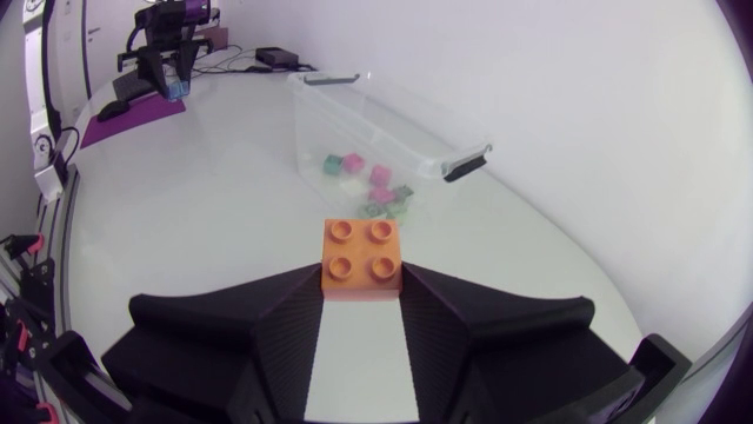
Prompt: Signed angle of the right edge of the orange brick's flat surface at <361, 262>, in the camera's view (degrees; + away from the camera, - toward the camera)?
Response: 1

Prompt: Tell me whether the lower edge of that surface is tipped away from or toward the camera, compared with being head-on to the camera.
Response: Toward

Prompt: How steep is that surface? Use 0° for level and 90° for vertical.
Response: 20 deg

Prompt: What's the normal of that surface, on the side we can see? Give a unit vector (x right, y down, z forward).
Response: (0.06, -0.50, -0.87)

